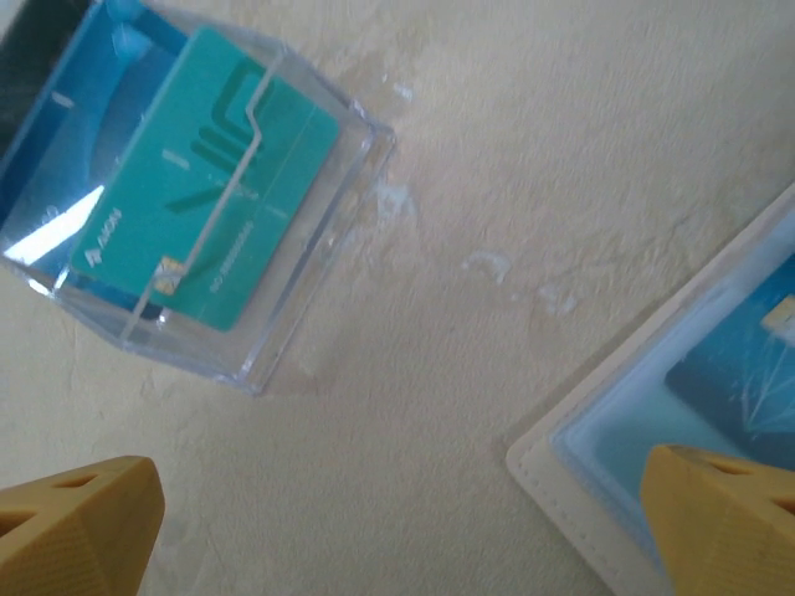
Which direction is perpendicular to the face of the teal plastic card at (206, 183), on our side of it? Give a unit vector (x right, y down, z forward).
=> x=0.48, y=0.21, z=-0.85
